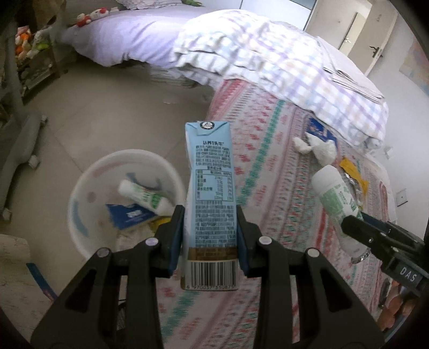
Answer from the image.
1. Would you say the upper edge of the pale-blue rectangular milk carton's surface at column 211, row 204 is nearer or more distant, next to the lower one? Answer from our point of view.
more distant
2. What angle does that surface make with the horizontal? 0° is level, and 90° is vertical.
8°
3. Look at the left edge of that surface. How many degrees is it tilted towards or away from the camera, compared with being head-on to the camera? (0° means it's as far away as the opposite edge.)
7° towards
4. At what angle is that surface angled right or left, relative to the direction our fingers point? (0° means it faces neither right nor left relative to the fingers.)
6° right
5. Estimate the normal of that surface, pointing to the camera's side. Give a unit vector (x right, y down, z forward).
x=0.13, y=-0.36, z=-0.93
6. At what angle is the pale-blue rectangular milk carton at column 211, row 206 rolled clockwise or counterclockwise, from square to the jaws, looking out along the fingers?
0°
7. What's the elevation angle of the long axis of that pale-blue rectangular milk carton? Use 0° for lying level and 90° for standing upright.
6°
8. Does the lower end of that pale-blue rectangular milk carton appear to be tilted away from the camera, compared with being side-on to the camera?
no
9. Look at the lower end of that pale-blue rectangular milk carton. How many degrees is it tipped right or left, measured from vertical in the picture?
0°
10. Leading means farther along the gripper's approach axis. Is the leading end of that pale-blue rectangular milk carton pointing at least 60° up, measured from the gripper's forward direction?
no
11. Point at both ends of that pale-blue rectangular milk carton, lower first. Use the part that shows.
column 211, row 290 and column 210, row 121
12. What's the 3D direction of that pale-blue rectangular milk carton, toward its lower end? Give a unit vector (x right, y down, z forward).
x=0.01, y=0.93, z=-0.36
